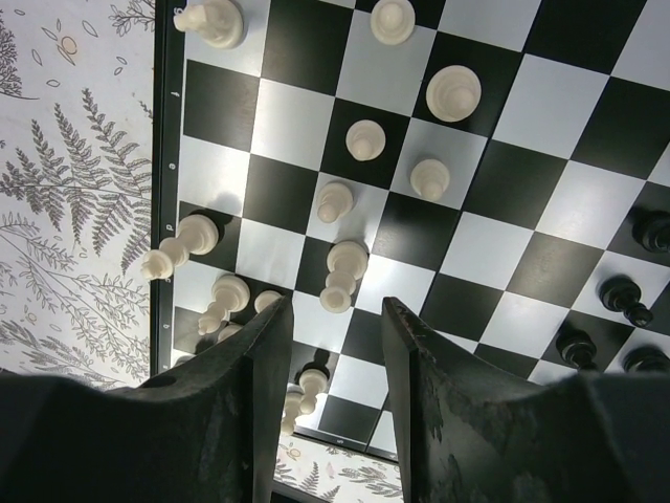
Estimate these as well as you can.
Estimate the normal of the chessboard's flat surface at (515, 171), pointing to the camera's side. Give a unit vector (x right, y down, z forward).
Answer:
[-0.16, 0.43, -0.89]
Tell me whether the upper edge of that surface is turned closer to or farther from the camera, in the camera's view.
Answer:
Closer to the camera.
